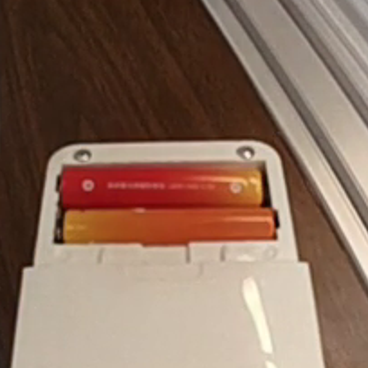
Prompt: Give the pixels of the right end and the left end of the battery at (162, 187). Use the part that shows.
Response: (264, 186) and (60, 189)

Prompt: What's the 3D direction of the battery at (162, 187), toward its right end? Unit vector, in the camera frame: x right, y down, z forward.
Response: (1.00, -0.01, 0.07)

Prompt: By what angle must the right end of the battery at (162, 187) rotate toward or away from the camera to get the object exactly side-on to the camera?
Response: turn it 2 degrees toward the camera

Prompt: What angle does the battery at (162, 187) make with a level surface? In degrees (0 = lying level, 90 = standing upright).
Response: 3 degrees

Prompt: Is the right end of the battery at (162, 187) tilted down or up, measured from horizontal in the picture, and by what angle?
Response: 1 degree up

